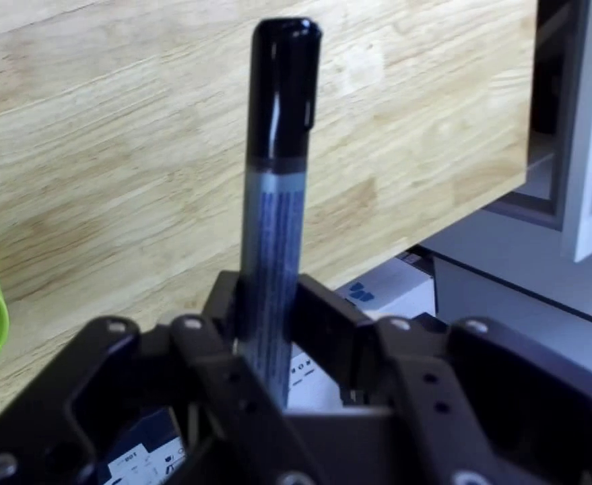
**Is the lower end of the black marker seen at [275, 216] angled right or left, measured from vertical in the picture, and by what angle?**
left by 5 degrees

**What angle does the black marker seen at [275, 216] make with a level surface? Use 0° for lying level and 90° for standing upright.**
2 degrees

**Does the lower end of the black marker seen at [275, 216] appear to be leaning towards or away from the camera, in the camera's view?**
away

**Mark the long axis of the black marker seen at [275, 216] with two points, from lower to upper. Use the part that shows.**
[259, 404] and [291, 18]

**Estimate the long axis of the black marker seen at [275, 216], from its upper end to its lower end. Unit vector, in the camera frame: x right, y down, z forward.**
x=-0.09, y=0.95, z=0.30

